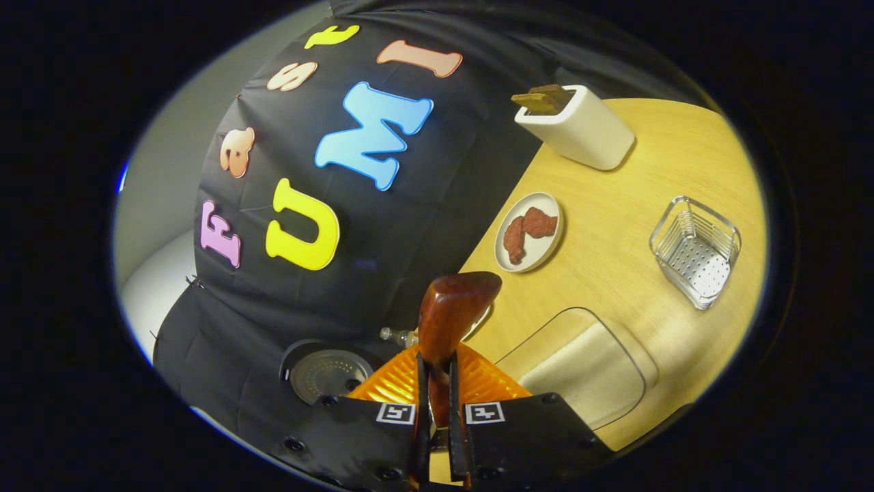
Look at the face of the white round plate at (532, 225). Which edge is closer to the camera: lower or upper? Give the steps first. Normal (right, down, forward): [-0.90, -0.33, -0.29]
Result: the lower edge
